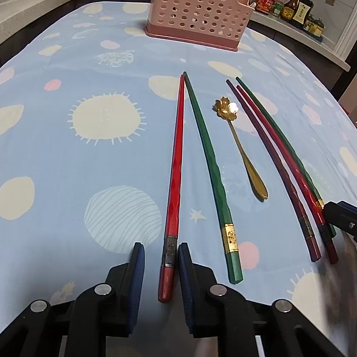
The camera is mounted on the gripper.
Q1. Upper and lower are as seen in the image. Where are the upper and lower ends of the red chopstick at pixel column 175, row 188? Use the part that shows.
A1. column 182, row 73 and column 164, row 302

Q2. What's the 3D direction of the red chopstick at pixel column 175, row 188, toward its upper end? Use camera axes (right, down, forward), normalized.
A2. (0.05, -0.81, 0.59)

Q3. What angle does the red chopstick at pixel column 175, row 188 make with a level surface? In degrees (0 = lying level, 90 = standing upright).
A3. 1 deg.

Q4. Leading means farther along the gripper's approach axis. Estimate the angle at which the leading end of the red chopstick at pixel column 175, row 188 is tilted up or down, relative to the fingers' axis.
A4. 43 deg up.

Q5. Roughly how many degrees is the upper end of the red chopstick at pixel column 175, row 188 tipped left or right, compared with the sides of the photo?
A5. 4 deg right.

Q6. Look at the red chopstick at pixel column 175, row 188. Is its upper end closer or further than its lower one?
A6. Further.

